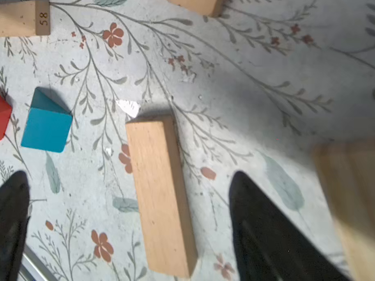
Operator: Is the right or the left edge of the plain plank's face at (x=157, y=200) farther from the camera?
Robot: left
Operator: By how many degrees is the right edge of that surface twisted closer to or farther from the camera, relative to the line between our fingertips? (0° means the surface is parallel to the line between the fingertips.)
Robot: 30 degrees closer
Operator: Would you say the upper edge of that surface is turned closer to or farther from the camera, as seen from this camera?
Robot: closer
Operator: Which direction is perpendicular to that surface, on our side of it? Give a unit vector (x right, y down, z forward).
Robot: [-0.32, 0.32, -0.89]
